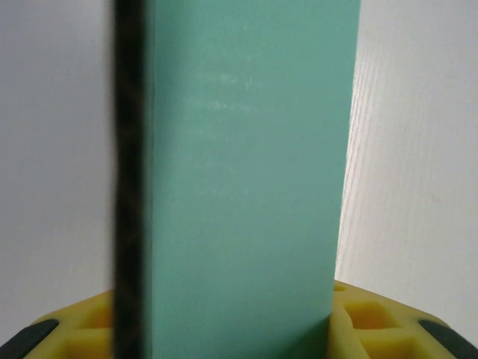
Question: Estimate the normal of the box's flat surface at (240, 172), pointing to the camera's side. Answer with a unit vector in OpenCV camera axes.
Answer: x=0.23, y=0.11, z=-0.97

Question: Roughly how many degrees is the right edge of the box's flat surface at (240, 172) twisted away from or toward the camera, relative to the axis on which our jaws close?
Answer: away by 14 deg

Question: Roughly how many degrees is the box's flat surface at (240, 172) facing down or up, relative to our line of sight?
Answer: down by 5 deg

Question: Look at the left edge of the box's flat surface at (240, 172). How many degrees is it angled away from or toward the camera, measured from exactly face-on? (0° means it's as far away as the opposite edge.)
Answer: toward by 14 deg

